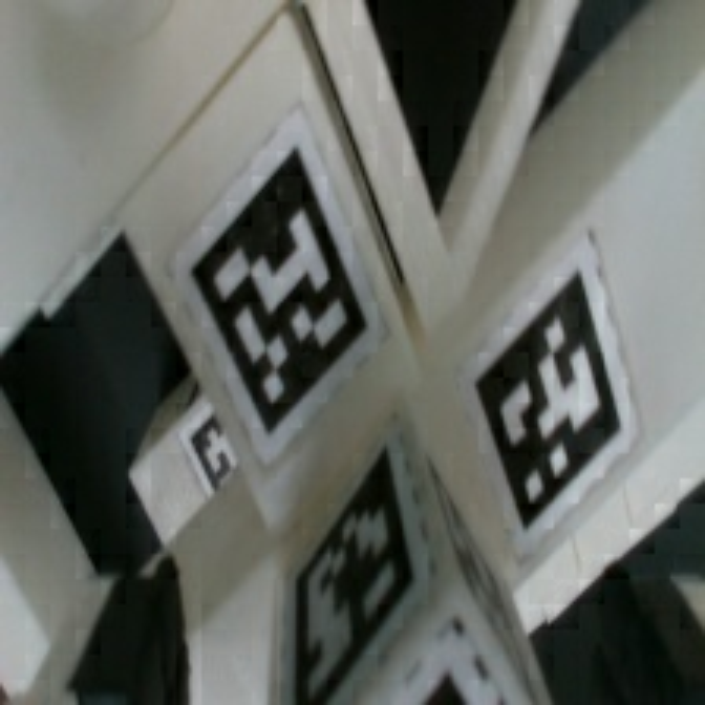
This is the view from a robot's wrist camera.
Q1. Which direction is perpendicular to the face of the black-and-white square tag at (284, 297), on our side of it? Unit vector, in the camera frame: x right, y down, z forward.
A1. (0.09, 0.37, -0.92)

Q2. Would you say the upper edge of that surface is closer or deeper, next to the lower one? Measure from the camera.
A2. closer

